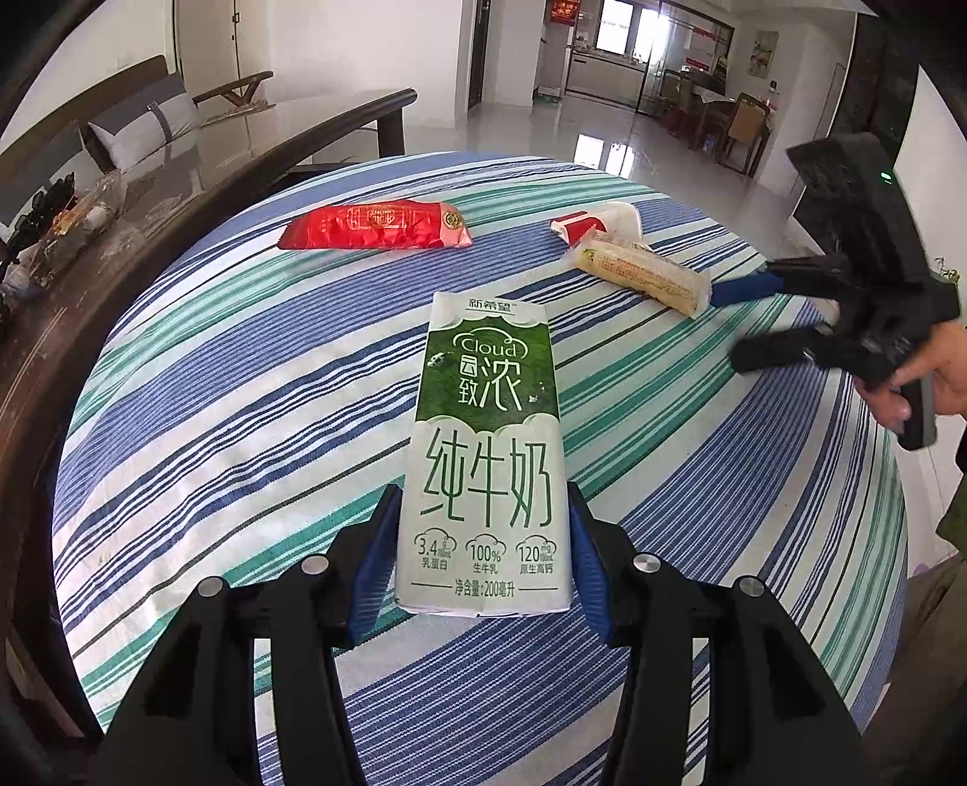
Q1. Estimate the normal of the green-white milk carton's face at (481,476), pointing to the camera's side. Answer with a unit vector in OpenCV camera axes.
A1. (0.18, -0.55, -0.81)

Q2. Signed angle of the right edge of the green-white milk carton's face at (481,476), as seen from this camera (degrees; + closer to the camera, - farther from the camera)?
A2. -11

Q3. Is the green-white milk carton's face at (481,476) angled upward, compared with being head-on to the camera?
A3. Yes.

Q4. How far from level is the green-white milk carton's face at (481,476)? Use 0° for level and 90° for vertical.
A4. 6°.

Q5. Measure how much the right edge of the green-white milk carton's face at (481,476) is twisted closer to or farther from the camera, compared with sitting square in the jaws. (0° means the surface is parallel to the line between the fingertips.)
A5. 10° farther from the camera.

